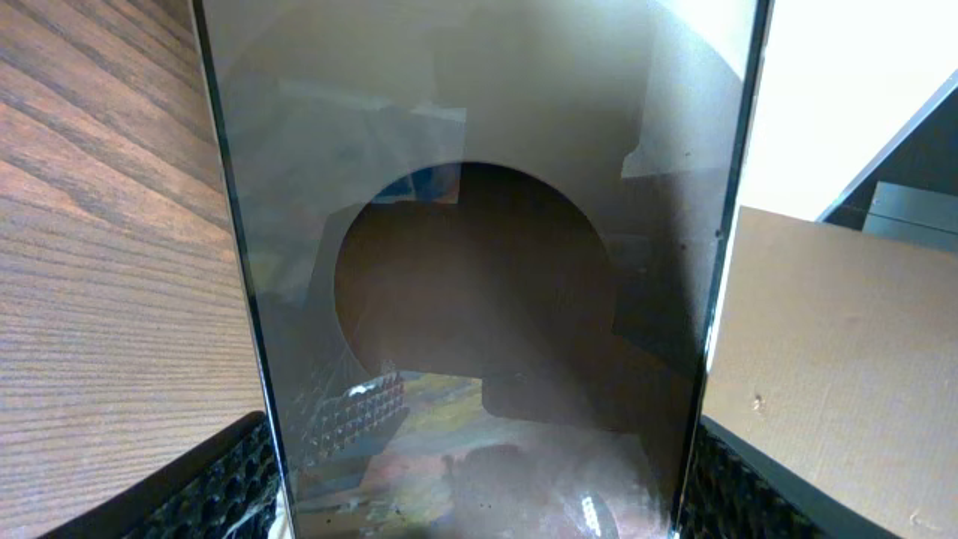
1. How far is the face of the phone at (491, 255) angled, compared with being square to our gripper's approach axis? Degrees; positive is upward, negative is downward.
8
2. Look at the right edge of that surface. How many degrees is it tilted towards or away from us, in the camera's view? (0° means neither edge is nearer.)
1° towards
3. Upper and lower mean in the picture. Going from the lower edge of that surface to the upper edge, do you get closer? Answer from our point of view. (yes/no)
Yes
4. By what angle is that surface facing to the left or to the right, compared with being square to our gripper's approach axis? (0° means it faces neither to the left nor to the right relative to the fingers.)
2° left
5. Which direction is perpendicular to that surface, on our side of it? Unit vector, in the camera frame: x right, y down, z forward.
x=-0.04, y=0.31, z=-0.95
